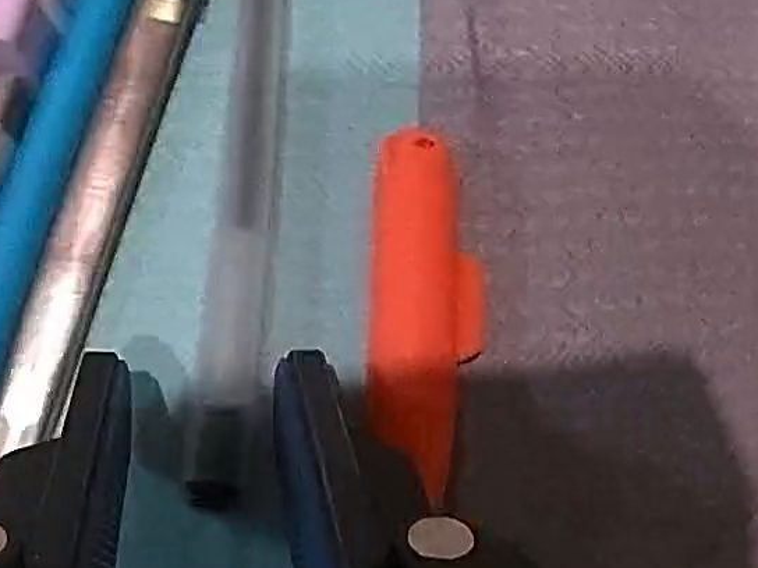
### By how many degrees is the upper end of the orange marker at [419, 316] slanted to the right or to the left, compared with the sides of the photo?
0°

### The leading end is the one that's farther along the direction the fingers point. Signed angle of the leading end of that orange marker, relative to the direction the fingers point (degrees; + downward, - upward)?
-50

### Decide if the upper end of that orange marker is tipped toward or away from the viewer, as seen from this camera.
away

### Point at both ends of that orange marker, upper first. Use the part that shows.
[417, 128] and [414, 504]

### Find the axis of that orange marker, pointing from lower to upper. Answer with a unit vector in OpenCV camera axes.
(0.01, -0.96, 0.29)

